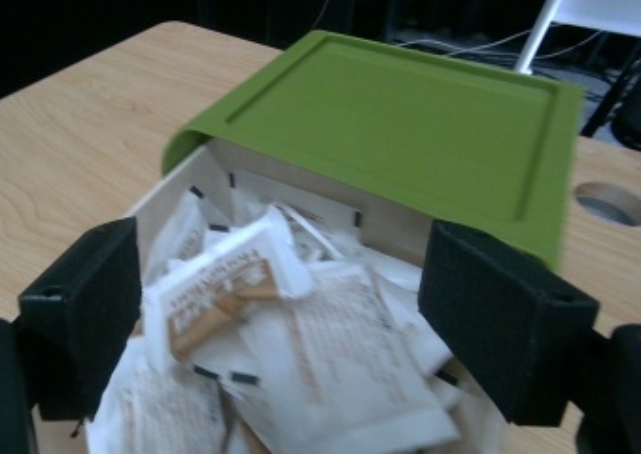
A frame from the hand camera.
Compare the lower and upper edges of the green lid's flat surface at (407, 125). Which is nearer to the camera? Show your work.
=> Normal (right, down, forward): (0.12, -0.69, -0.71)
Result: Lower.
